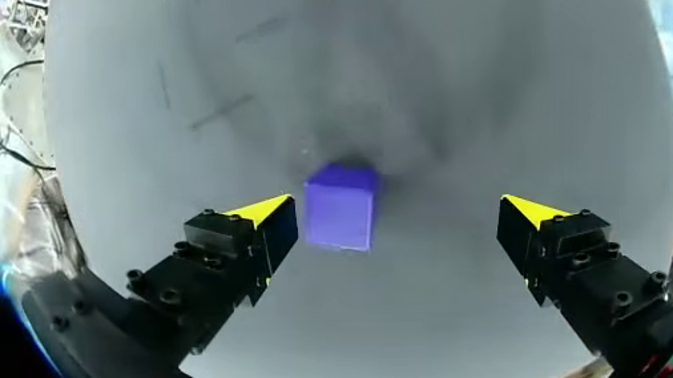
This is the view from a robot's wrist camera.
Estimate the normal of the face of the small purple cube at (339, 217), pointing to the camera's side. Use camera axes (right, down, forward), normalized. [-0.22, 0.30, -0.93]
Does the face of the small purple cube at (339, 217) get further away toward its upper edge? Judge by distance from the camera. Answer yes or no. No.
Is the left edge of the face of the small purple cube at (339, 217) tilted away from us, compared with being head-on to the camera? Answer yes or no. Yes.
